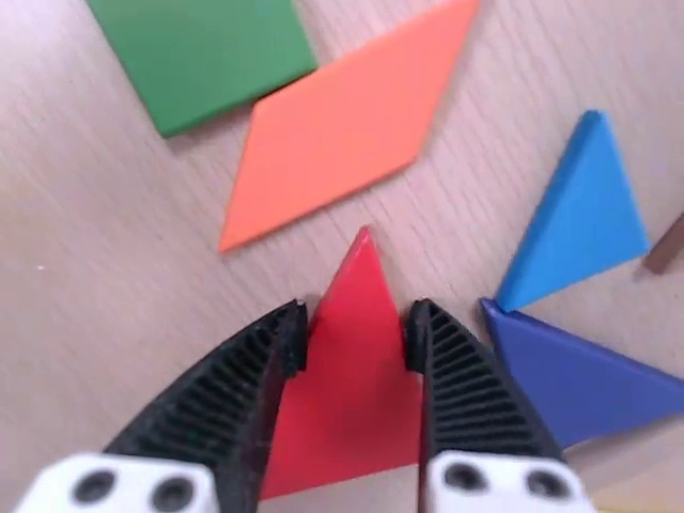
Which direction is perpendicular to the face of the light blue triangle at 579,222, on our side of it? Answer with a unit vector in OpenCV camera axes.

[0.04, 0.39, -0.92]

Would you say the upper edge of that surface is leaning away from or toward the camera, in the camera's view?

toward the camera

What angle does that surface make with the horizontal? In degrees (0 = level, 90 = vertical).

3°

